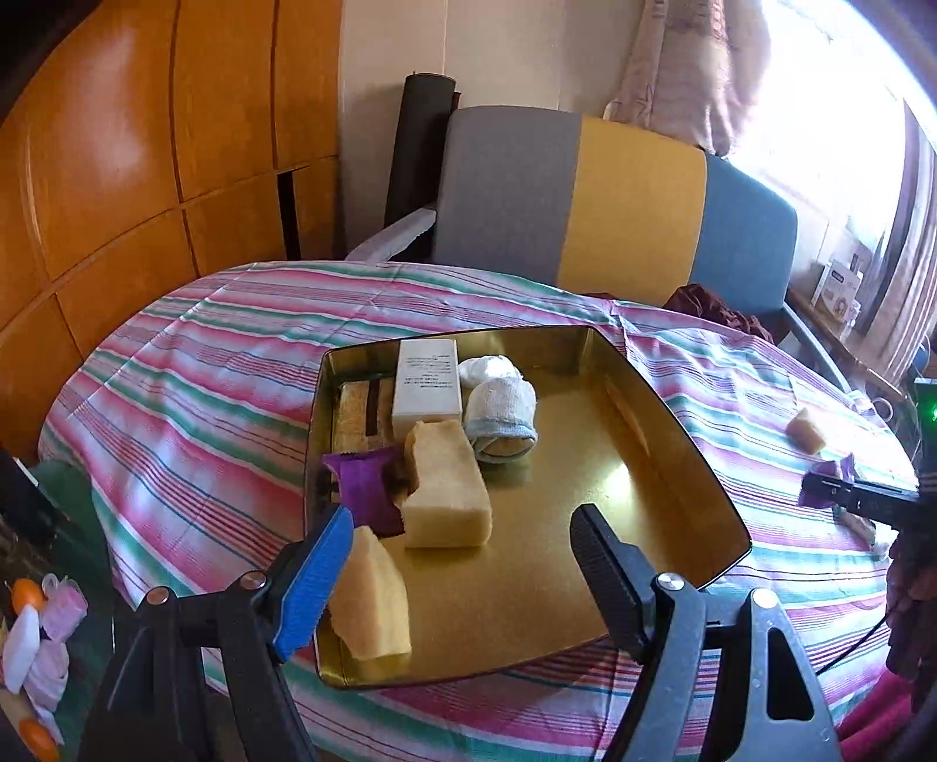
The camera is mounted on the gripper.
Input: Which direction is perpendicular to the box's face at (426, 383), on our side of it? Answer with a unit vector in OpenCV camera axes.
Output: (0.07, -0.77, -0.64)
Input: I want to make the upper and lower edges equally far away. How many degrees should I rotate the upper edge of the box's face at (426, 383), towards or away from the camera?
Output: turn it towards the camera by 50 deg
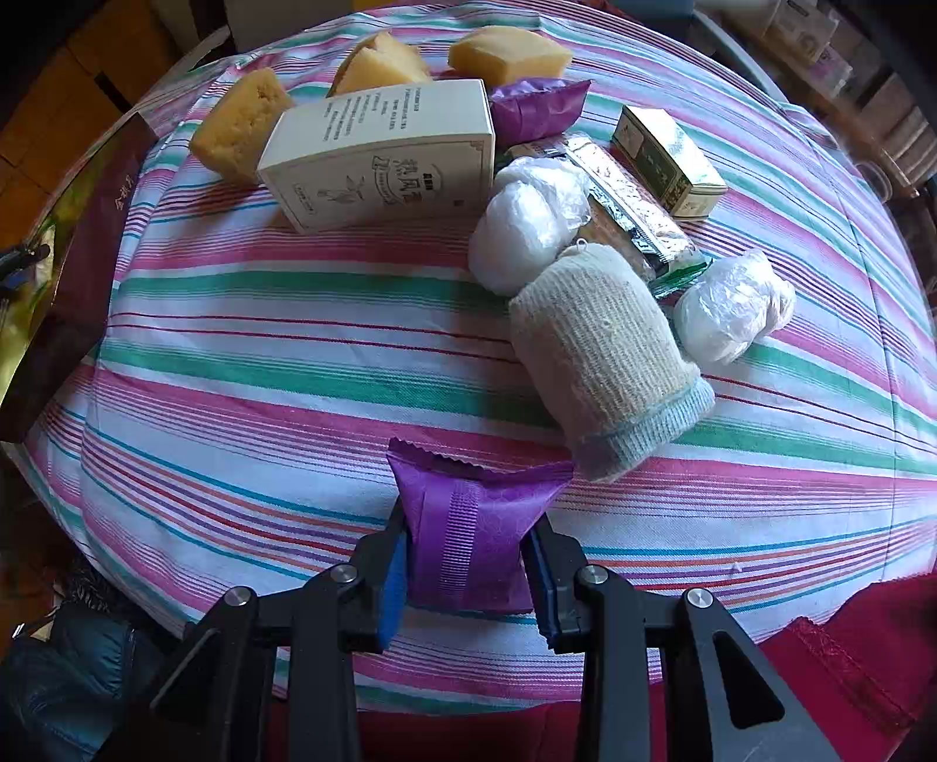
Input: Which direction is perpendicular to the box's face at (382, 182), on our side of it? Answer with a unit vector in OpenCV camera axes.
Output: (0.03, 0.97, -0.25)
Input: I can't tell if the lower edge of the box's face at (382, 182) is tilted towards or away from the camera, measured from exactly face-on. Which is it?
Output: away
